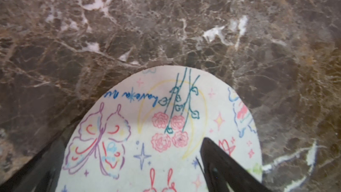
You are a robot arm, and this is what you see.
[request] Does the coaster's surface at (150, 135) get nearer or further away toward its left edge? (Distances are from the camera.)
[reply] nearer
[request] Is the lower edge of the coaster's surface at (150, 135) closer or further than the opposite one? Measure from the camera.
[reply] further
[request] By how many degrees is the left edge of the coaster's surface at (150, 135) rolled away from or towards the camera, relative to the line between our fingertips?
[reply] towards by 11 degrees
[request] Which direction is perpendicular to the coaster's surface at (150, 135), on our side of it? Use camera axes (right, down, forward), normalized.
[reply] x=0.43, y=0.23, z=-0.87
